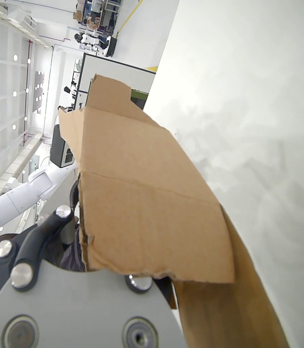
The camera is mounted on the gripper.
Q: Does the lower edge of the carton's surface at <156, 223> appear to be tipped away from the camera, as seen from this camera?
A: no
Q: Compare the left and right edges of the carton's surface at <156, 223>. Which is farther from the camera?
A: the right edge
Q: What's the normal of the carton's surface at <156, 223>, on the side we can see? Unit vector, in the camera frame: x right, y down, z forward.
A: x=0.45, y=-0.56, z=-0.70
